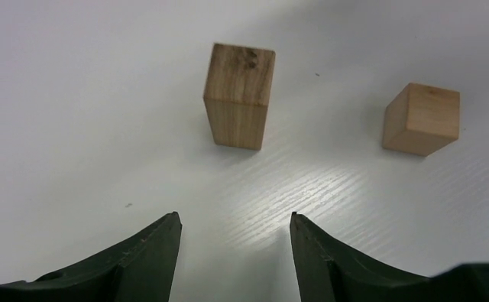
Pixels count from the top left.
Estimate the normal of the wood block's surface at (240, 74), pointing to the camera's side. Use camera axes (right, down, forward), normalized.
x=0.01, y=-0.32, z=-0.95

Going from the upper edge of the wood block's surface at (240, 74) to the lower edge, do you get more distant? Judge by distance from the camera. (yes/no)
no

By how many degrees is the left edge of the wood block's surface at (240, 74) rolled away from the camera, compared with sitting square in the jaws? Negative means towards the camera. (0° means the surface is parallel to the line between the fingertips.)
-1

